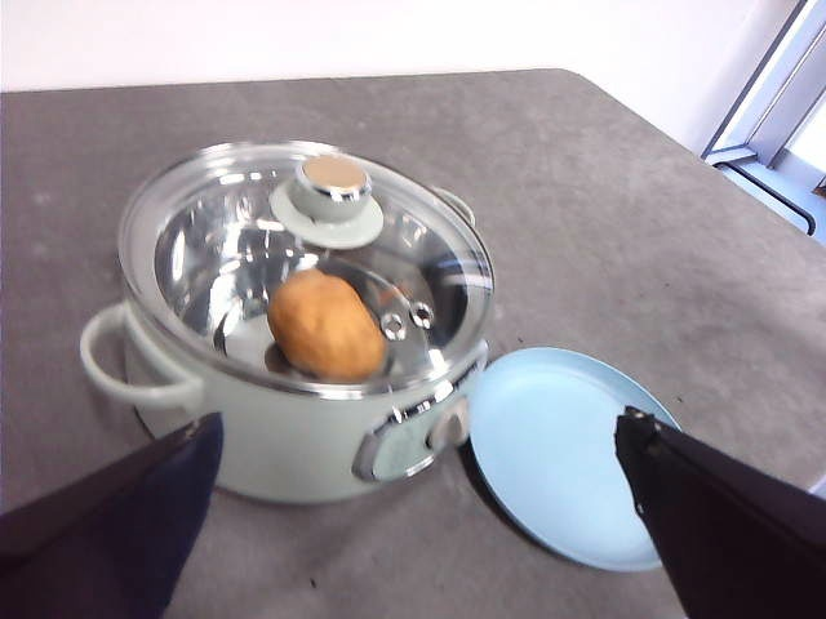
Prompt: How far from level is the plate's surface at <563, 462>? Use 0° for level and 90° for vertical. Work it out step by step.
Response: Normal (right, down, forward): [0.24, -0.69, -0.68]
Up: [0.23, -0.69, -0.68]
Result: 0°

